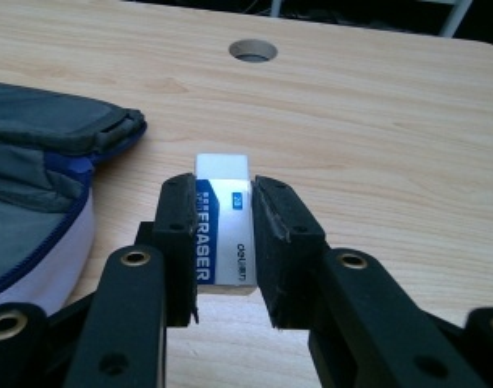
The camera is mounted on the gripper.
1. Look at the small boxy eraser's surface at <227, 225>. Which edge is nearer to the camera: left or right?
left
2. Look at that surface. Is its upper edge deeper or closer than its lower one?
deeper
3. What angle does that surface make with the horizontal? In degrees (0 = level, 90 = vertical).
11 degrees
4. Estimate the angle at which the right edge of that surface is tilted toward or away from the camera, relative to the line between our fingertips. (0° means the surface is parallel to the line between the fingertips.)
away by 3 degrees
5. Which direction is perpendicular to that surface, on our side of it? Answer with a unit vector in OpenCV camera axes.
x=0.19, y=-0.51, z=-0.84
